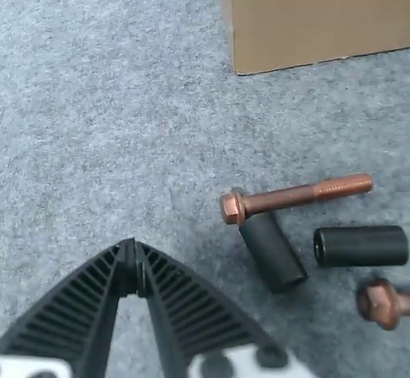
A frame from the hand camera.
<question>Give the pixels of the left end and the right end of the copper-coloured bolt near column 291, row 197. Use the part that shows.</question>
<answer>column 221, row 210 and column 372, row 182</answer>
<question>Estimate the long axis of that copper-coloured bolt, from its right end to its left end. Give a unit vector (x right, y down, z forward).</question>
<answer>x=-0.97, y=0.19, z=-0.14</answer>
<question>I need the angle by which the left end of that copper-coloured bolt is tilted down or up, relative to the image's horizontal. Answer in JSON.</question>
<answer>{"direction": "down", "degrees": 11}</answer>
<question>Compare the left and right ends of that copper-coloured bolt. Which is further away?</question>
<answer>right</answer>
